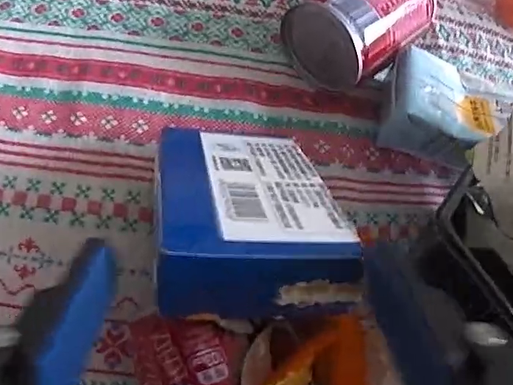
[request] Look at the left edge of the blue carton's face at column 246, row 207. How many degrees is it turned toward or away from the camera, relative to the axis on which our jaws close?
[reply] 7° toward.
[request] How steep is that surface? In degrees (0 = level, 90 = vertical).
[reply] 38°.
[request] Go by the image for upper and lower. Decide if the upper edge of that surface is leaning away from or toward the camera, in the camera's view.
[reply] Away.
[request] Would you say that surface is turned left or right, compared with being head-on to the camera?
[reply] Right.
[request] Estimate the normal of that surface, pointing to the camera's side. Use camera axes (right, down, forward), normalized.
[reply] x=0.14, y=-0.85, z=-0.50
